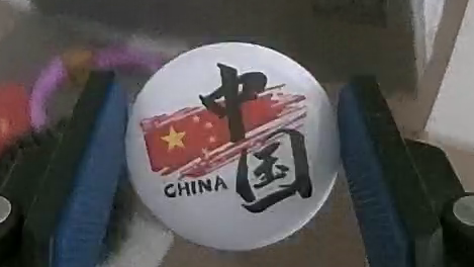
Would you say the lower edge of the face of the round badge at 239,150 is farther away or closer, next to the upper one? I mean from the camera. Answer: closer
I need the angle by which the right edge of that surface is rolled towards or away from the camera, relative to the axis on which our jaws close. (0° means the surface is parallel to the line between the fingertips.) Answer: 1 deg away
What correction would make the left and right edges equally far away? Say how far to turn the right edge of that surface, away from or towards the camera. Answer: turn it 2 deg towards the camera
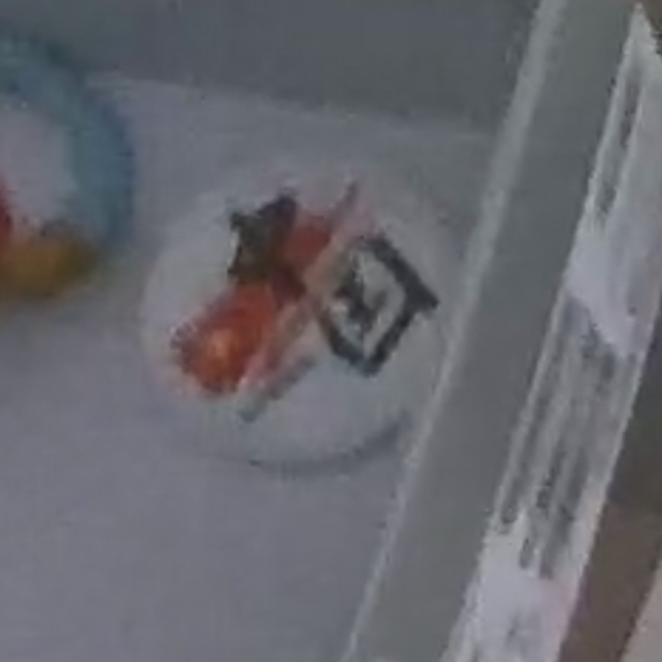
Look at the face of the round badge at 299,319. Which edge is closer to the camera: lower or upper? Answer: lower
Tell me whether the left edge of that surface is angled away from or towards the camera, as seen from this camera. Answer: away
